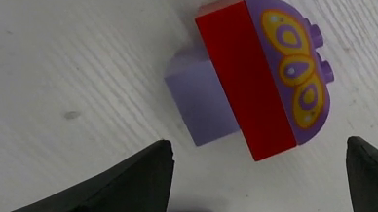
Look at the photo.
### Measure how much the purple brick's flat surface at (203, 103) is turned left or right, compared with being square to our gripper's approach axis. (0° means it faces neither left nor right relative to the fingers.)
6 degrees right.

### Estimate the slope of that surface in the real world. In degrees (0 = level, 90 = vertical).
3 degrees.

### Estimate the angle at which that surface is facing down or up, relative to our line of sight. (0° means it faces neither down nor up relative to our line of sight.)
22 degrees down.

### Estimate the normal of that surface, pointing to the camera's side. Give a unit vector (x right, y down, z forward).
x=-0.11, y=0.37, z=-0.92

